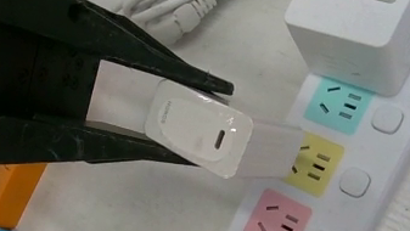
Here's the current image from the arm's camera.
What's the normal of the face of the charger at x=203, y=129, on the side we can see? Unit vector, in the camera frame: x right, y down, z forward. x=-0.54, y=-0.15, z=-0.83
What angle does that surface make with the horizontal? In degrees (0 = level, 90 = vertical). 14 deg
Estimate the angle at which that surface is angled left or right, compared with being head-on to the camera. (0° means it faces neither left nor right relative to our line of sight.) 33 deg left
